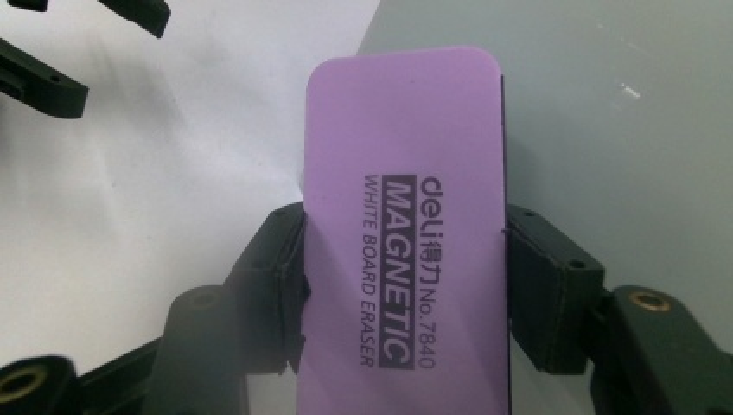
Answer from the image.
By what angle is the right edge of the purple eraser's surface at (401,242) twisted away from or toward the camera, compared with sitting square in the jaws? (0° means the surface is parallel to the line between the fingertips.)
toward the camera by 11°

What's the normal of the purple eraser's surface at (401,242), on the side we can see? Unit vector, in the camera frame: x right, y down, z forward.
[-0.18, -0.15, -0.97]

